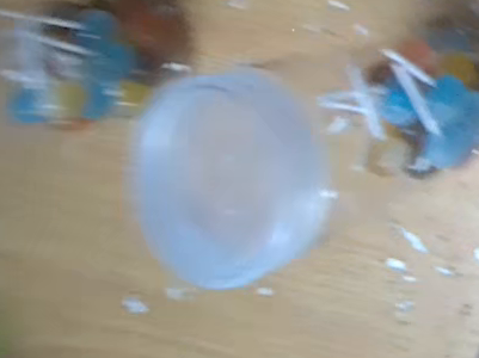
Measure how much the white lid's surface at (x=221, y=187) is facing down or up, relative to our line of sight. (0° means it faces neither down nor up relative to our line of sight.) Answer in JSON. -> {"direction": "down", "degrees": 13}
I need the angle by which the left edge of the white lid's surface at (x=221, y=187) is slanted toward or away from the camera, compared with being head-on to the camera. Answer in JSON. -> {"direction": "away", "degrees": 37}
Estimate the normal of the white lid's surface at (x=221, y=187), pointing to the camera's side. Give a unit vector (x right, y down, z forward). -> [-0.58, 0.17, -0.79]
